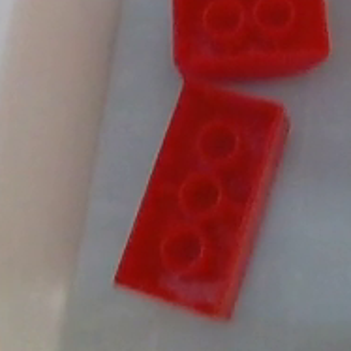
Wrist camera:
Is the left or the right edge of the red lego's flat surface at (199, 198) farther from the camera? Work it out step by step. Normal (right, down, forward): (-0.17, -0.22, -0.96)
Result: left
